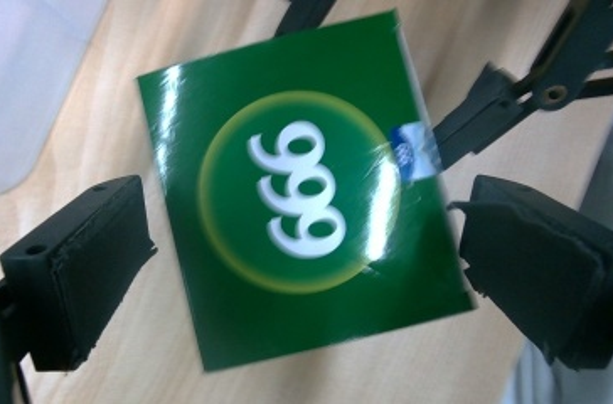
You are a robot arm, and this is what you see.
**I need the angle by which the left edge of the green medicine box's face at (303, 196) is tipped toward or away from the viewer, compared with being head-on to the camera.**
Toward by 2 degrees.

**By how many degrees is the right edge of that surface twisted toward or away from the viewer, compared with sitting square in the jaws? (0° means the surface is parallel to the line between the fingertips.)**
Toward by 2 degrees.

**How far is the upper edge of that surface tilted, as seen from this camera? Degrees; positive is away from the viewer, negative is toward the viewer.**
2

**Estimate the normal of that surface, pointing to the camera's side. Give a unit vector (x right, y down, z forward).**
x=0.04, y=-0.01, z=-1.00

